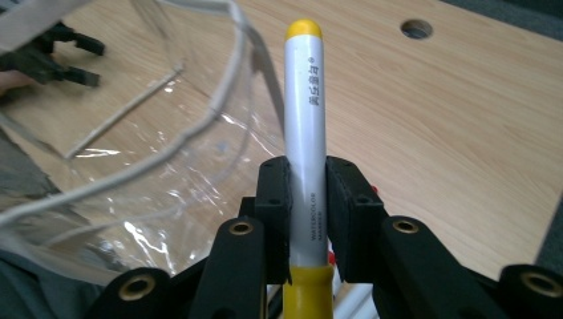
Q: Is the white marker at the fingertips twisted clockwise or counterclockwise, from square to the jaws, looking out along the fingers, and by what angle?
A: 1° counterclockwise.
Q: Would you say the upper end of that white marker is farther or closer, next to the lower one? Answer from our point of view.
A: Farther.
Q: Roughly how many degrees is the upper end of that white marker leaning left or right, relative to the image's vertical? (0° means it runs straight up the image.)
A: 2° left.
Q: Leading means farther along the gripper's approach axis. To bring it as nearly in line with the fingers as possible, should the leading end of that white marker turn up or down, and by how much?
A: Turn it 60° down.
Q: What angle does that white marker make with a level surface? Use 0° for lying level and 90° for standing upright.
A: 17°.
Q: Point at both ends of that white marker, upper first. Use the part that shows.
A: column 303, row 20 and column 310, row 266
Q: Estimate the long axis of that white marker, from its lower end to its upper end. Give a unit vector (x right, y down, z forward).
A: [-0.01, -0.98, 0.21]
